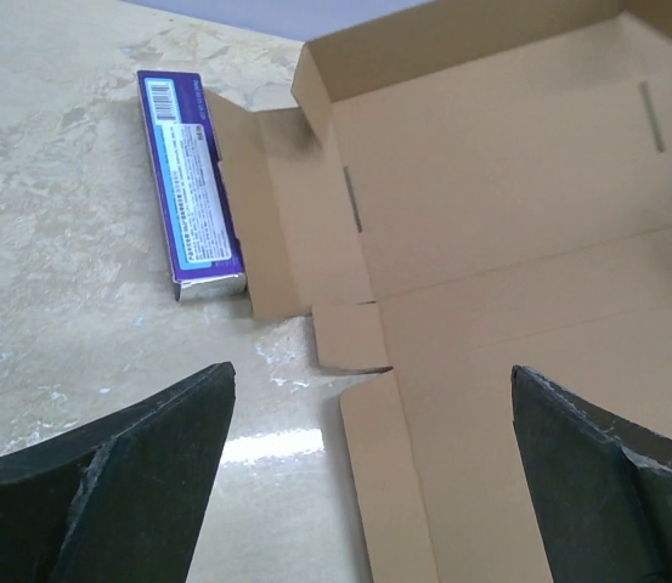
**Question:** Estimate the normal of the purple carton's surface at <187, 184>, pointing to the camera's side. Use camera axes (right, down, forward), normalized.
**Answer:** x=0.29, y=-0.38, z=-0.88

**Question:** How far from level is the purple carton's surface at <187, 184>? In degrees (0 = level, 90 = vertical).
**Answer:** 1°

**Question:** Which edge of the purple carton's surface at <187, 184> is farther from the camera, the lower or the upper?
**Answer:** the upper edge

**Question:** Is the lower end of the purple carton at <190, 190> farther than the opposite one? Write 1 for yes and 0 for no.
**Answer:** 0

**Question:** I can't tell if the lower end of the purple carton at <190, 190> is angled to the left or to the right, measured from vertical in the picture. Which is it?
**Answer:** to the right

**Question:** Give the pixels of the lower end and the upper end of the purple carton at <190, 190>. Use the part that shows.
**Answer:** <212, 297> and <165, 70>

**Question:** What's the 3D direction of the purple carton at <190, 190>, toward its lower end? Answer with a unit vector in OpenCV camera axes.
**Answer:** x=0.26, y=0.91, z=-0.31

